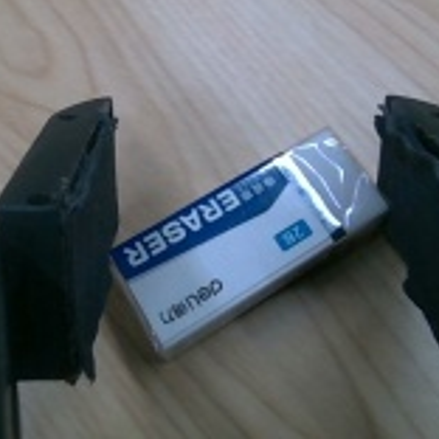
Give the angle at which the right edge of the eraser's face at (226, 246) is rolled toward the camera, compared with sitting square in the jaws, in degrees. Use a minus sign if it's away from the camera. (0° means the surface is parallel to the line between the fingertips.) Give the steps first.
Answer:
Normal (right, down, forward): x=0.08, y=-0.18, z=-0.98
Line between the fingertips: x=1.00, y=0.00, z=0.04
Result: -2
